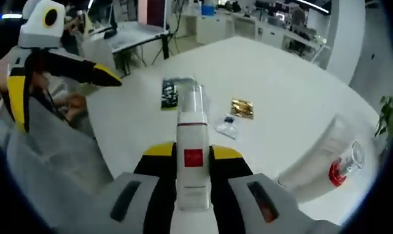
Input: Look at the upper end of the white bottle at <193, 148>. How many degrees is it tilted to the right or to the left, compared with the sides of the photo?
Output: 1° to the left
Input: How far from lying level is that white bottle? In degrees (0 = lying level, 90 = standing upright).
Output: 23°
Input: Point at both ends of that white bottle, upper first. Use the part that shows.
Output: <192, 84> and <194, 209>
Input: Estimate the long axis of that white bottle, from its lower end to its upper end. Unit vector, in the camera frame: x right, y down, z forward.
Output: (-0.02, -0.95, 0.31)
